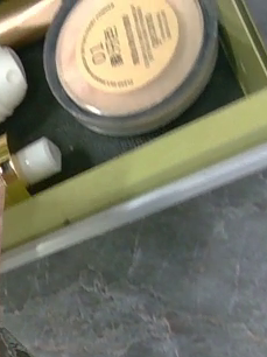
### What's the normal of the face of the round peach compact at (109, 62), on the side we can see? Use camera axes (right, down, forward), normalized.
[-0.16, -0.14, -0.98]

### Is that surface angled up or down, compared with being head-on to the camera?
up

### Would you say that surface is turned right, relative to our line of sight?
nope

